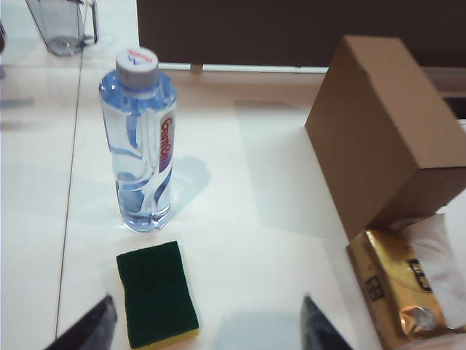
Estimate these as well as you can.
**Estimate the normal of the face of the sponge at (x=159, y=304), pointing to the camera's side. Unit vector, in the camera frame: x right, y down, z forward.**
(0.18, -0.63, -0.76)

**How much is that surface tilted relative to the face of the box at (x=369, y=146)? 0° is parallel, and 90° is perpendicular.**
86 deg

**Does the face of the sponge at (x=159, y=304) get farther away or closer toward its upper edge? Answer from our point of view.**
farther away

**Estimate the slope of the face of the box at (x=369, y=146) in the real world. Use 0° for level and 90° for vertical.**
88 deg

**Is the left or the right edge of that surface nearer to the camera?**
right

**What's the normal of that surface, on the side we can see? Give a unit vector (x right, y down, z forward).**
(-0.98, 0.05, -0.19)

